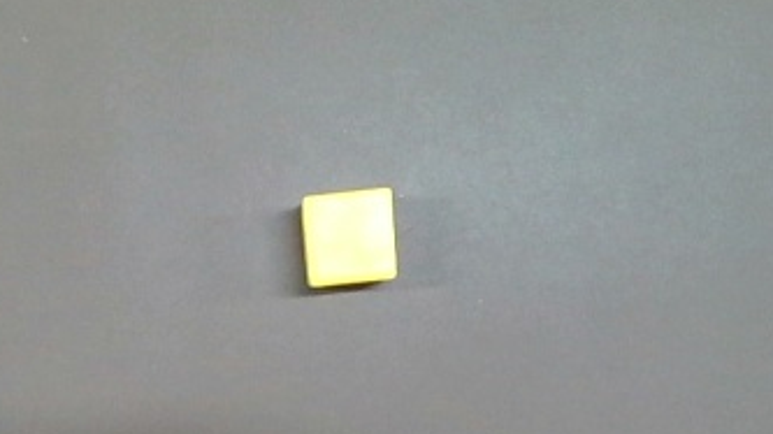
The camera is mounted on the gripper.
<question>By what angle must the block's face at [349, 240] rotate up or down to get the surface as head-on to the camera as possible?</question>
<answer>turn it down by 4°</answer>
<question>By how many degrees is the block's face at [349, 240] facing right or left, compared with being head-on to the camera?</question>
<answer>right by 3°</answer>
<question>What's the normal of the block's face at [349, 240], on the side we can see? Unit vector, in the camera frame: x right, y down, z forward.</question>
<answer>[0.10, -0.09, -0.99]</answer>
